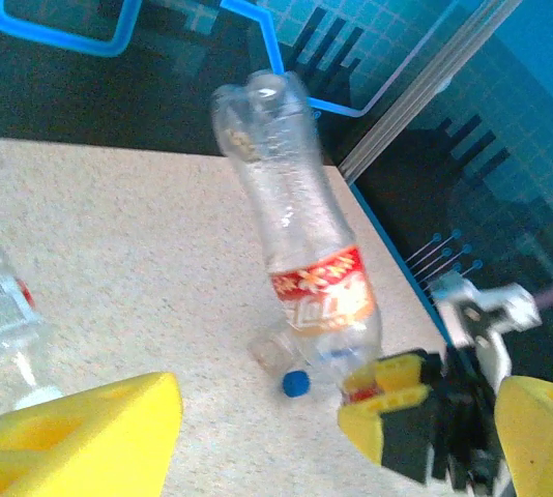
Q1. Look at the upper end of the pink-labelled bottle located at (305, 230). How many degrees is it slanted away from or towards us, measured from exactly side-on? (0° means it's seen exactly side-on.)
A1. 2 deg towards

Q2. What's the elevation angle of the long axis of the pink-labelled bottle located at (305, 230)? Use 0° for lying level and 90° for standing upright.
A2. 23 deg

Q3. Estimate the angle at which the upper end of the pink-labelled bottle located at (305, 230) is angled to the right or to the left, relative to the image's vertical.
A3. 20 deg left

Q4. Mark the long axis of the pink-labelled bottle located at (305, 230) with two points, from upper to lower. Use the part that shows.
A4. (250, 75) and (358, 378)

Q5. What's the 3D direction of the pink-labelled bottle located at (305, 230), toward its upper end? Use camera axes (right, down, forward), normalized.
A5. (-0.34, -0.94, -0.05)

